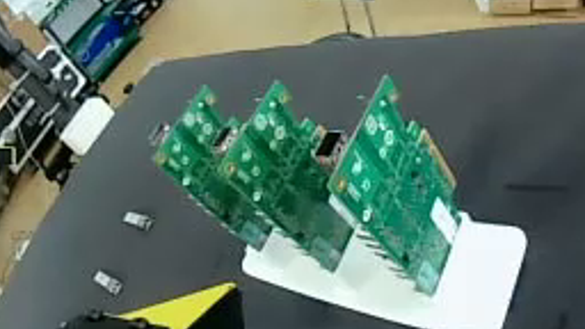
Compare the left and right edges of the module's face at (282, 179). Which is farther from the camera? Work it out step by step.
Normal (right, down, forward): x=0.69, y=0.07, z=-0.72
Result: right
